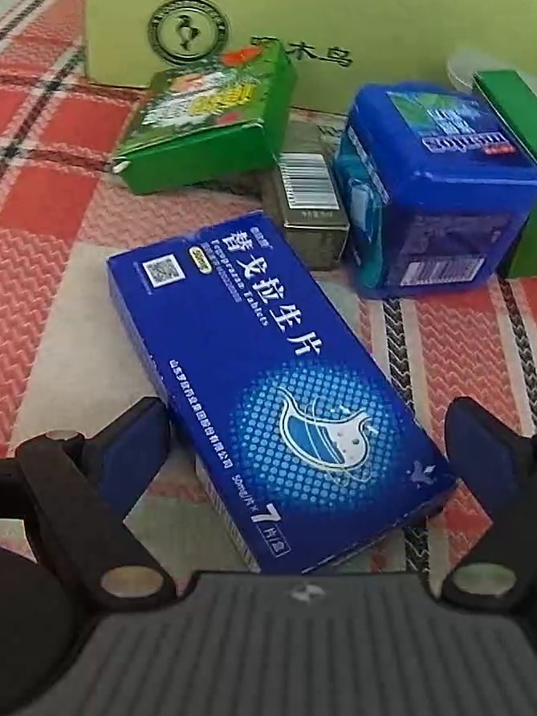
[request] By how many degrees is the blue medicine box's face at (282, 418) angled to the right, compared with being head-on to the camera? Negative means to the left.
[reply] 3
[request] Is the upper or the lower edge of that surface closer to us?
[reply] lower
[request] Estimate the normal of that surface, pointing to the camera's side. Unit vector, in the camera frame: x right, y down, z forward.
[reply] x=0.02, y=-0.57, z=-0.82
